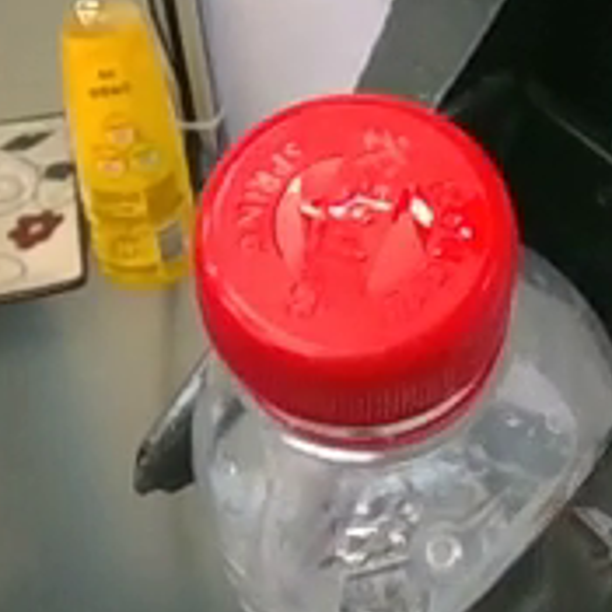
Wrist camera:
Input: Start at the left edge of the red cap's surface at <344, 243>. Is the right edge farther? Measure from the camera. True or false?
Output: false
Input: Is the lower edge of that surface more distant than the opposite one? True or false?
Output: false
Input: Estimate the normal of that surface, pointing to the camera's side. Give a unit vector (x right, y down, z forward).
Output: (-0.21, -0.41, -0.89)
